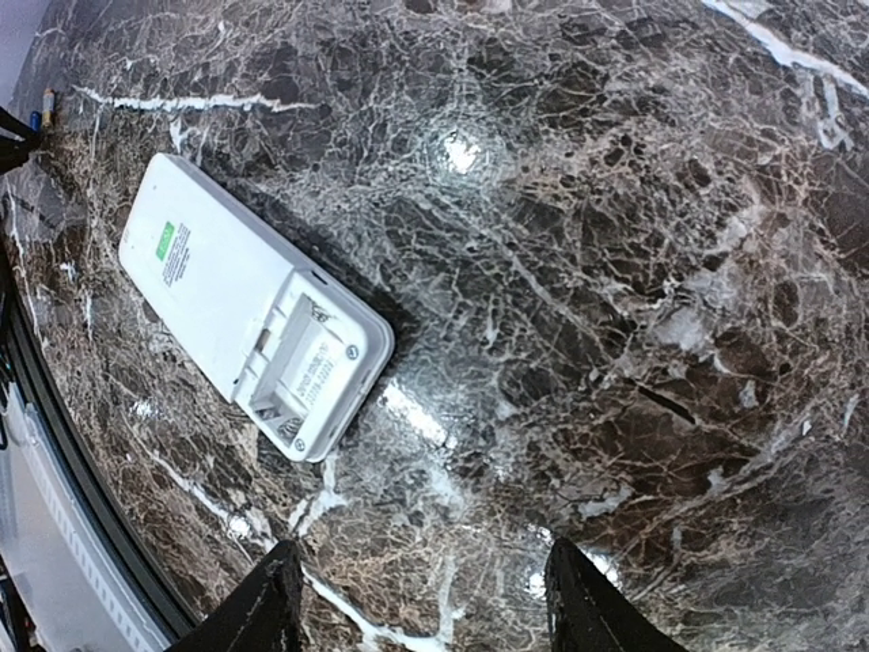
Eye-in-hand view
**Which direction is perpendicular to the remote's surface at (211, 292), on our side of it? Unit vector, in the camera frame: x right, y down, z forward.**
x=-0.36, y=0.02, z=-0.93

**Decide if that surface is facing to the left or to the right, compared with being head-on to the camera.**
To the left

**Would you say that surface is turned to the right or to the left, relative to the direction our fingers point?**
To the left

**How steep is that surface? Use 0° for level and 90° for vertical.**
3°

